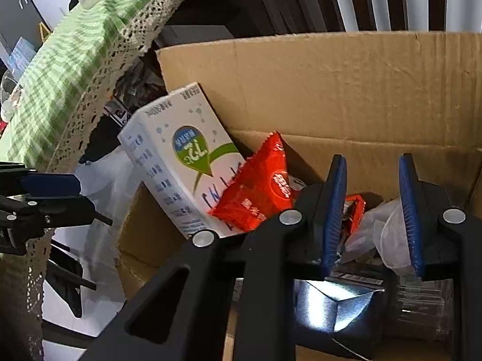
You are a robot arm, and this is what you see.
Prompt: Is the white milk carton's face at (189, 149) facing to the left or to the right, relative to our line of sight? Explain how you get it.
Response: Normal (right, down, forward): [0.55, -0.21, -0.81]
Result: Right.

